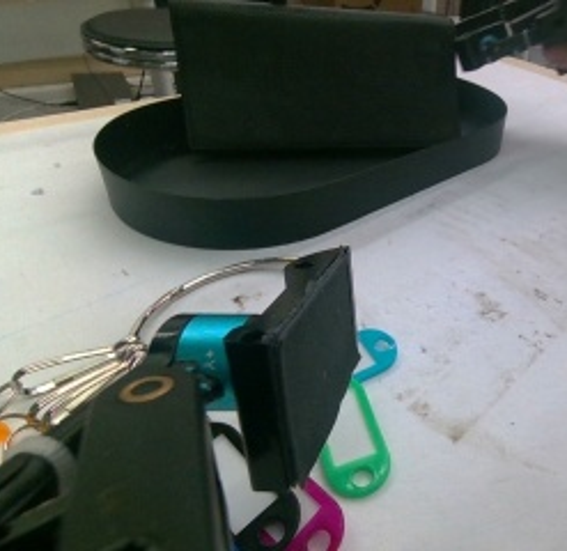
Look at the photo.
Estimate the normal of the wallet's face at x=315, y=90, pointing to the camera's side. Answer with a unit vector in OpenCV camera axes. [0.00, 0.15, -0.99]
